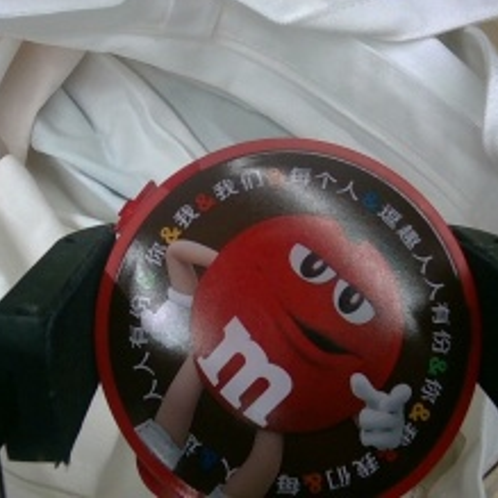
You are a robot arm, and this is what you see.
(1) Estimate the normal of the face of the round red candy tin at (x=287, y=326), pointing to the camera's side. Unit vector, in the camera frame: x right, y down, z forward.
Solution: x=0.05, y=0.02, z=-1.00
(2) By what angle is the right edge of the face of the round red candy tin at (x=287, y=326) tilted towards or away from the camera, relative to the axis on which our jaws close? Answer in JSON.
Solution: {"direction": "away", "degrees": 1}
